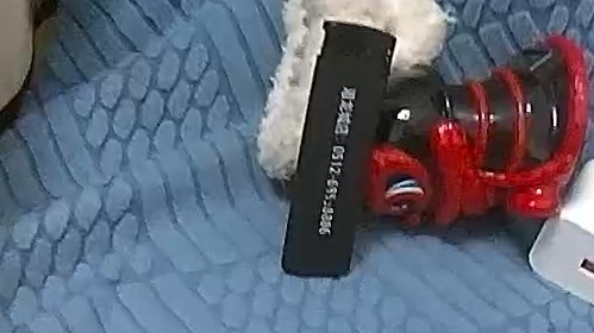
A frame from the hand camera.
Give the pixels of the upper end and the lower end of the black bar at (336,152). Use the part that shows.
(362,25) and (313,279)
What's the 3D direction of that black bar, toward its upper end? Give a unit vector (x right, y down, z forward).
x=0.16, y=-0.96, z=-0.22
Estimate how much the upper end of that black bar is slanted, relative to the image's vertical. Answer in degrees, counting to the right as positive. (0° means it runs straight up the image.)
11
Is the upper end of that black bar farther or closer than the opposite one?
Closer
